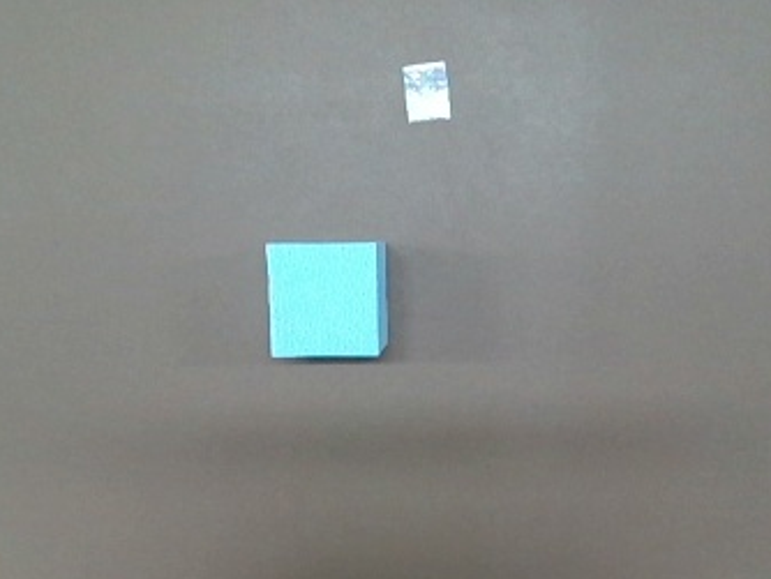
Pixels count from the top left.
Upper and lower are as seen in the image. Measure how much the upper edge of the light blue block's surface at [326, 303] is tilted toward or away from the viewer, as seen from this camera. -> Toward the viewer by 3 degrees
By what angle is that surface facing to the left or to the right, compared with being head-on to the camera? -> To the left by 9 degrees
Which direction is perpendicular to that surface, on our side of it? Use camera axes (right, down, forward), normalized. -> x=-0.09, y=0.04, z=-1.00
